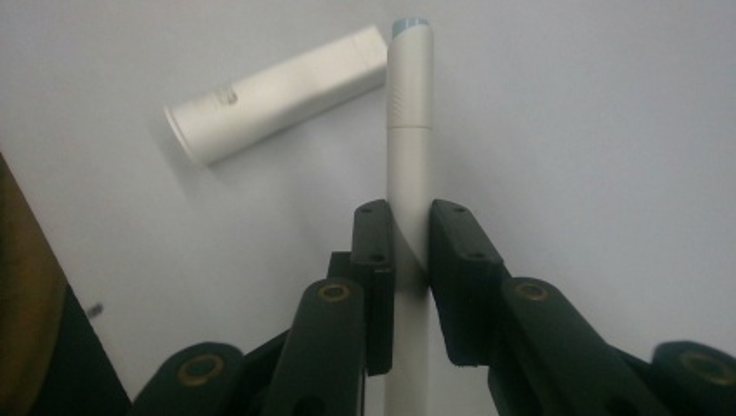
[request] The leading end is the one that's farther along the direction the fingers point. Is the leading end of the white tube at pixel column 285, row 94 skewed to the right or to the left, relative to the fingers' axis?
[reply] right
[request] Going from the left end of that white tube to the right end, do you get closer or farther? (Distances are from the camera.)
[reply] farther
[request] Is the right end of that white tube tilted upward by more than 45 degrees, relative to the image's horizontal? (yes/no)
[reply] no
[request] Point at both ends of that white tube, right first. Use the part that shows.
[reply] column 386, row 47 and column 181, row 143
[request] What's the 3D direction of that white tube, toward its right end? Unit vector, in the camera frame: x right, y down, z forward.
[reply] [0.85, -0.48, 0.22]
